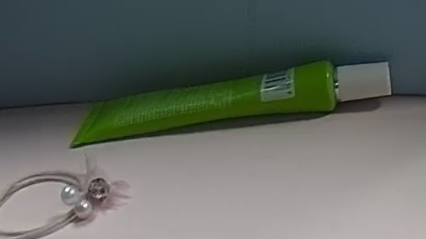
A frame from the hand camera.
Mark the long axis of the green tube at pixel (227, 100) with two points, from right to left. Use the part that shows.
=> (389, 78) and (68, 130)
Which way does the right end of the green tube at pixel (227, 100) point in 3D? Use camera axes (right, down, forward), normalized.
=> x=0.95, y=-0.14, z=-0.29
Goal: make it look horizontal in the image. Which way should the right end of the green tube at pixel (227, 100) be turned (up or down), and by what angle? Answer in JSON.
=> {"turn": "down", "degrees": 9}
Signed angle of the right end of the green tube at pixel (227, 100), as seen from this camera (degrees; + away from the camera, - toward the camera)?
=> -17
